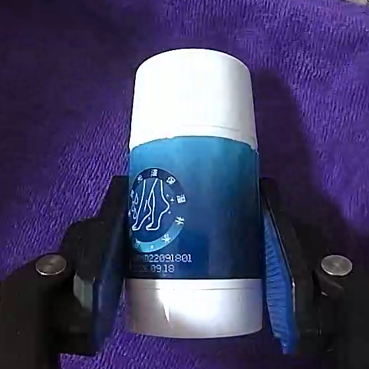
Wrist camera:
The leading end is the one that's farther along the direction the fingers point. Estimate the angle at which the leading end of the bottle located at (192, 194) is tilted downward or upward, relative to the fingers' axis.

upward by 46°

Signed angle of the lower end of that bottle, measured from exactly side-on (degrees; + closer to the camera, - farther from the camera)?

16

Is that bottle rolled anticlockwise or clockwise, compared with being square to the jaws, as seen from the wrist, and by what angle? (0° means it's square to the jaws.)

clockwise by 1°

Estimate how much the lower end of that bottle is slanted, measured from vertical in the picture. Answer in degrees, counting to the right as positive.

-1

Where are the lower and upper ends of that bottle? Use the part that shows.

(190, 337) and (195, 49)

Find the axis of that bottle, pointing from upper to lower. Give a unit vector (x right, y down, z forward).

x=-0.03, y=0.97, z=-0.26

